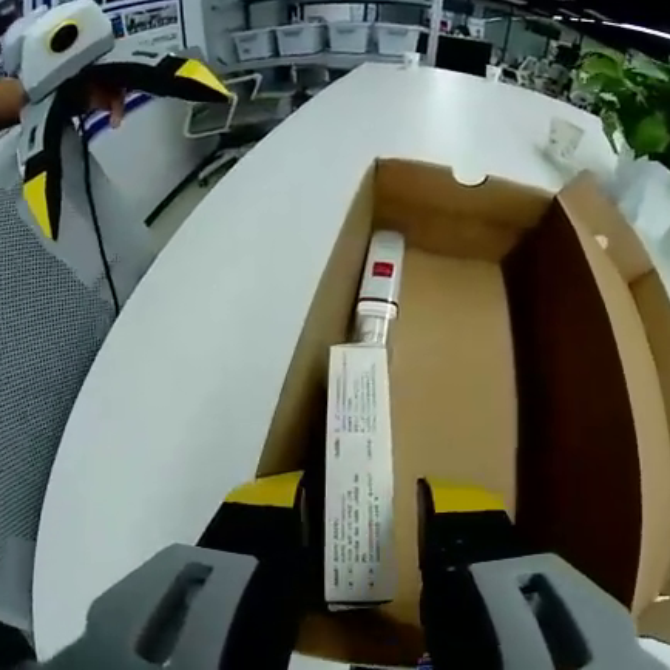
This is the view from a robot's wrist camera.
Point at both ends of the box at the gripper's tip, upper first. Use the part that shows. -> x=361, y=345 and x=356, y=609
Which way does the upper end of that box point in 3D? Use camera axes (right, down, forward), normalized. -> x=0.07, y=-0.78, z=0.63
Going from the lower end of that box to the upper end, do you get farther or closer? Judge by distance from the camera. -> Farther.
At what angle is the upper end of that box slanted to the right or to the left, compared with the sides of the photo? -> Right by 1 deg.
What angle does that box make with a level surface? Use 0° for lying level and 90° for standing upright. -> 4 deg.
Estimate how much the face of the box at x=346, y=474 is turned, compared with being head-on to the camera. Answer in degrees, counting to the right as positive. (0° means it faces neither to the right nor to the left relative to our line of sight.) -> 1
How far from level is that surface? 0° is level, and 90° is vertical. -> 5 deg.
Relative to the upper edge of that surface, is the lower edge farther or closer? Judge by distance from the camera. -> Closer.
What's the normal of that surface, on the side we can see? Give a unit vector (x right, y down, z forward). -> x=-0.01, y=-0.63, z=-0.78
